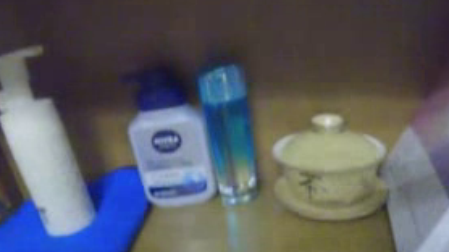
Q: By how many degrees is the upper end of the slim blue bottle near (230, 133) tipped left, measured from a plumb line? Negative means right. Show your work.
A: Ends: upper (215, 63); lower (244, 204)
Axis, lower to upper (right, down, forward): (-0.15, -0.88, -0.44)
Up: (-0.14, -0.92, -0.36)
Result: 1
